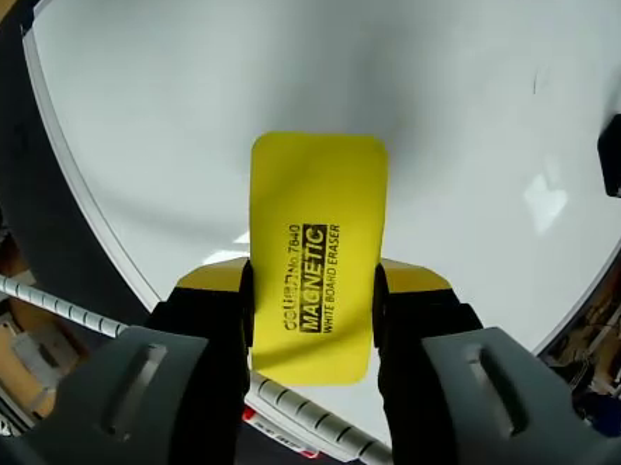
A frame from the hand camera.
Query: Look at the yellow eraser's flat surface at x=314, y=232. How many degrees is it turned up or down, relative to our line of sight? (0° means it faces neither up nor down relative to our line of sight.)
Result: 9 degrees down
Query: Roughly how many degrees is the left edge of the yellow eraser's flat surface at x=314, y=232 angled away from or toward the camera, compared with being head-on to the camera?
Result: 2 degrees toward the camera
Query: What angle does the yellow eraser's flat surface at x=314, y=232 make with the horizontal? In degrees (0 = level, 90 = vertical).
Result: 8 degrees
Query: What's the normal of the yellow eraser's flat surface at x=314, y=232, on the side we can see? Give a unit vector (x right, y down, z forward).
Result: (0.03, 0.16, -0.99)
